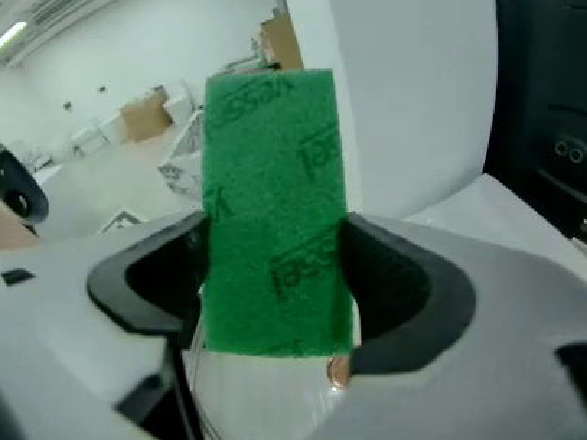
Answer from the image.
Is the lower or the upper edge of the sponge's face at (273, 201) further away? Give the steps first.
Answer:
Normal (right, down, forward): x=0.06, y=0.29, z=-0.96
Result: the lower edge
